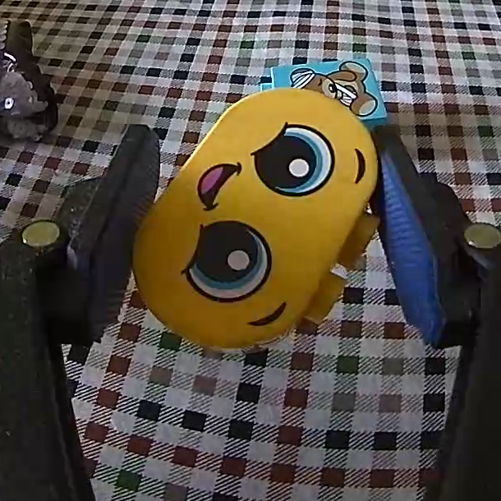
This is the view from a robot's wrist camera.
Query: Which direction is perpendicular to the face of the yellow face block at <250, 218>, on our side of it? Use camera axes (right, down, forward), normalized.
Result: [-0.03, -0.23, -0.97]
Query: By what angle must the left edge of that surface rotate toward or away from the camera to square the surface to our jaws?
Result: Turn it 1 deg toward the camera.
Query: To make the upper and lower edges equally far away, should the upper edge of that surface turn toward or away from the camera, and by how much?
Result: Turn it 17 deg toward the camera.
